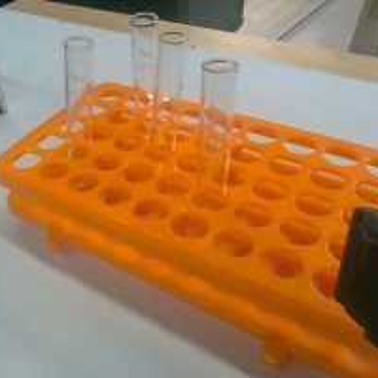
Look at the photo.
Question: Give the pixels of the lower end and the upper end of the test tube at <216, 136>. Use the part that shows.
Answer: <210, 208> and <221, 59>

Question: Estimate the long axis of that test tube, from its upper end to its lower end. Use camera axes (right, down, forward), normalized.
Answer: (-0.02, 0.81, 0.59)

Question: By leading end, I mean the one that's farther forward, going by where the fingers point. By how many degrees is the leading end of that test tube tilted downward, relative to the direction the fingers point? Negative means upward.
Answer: 66

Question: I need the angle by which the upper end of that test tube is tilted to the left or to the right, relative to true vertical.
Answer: 2 deg left.

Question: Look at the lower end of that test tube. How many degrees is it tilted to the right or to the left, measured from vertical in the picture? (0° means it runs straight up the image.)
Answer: 4 deg left.

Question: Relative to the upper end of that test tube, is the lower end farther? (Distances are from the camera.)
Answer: Yes.

